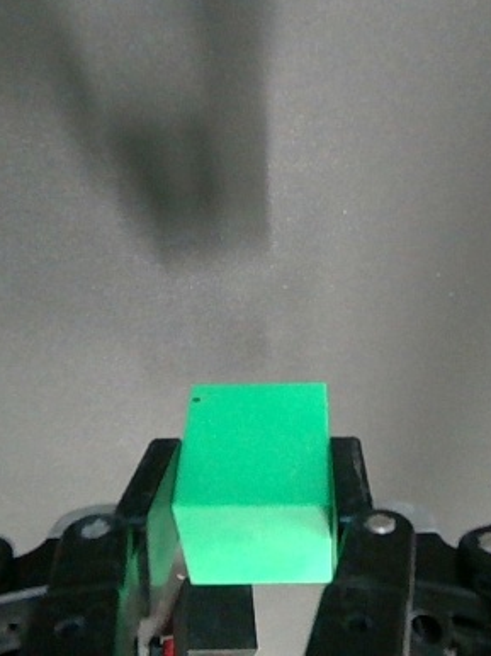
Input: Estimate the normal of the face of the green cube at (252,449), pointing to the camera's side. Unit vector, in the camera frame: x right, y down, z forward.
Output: [-0.04, -0.75, -0.66]
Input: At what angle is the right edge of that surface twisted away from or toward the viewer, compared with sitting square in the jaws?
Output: 2° away
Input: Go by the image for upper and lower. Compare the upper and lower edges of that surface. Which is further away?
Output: upper
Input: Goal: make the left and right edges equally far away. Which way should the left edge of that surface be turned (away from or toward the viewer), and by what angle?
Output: turn it 3° toward the viewer
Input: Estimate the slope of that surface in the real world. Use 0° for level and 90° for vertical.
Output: 88°
